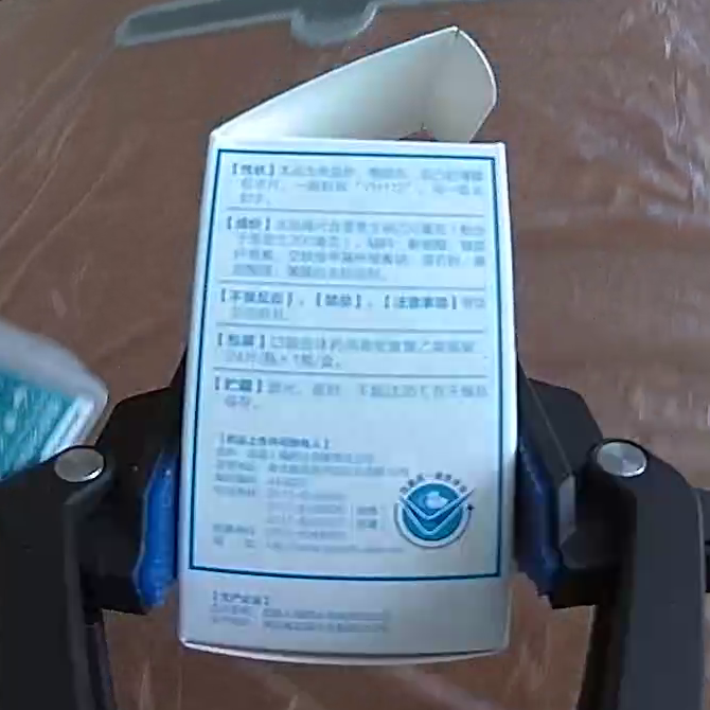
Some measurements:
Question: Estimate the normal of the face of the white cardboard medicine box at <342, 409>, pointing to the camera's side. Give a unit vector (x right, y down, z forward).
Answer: x=-0.03, y=-0.15, z=-0.99

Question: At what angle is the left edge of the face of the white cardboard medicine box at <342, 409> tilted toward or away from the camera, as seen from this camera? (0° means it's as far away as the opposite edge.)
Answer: Away by 3°.

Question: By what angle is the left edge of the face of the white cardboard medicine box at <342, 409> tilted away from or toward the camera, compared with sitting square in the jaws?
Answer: Away by 2°.

